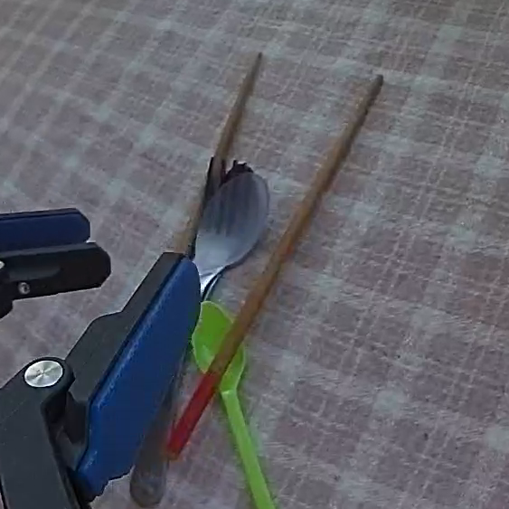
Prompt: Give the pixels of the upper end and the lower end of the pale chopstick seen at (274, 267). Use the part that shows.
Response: (382, 76) and (168, 456)

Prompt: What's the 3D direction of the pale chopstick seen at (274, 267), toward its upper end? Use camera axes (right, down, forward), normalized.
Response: [0.50, -0.85, 0.16]

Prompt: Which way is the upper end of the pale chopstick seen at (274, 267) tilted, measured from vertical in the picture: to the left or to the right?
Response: right

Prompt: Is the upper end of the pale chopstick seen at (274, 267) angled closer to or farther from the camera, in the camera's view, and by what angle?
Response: farther by 11 degrees

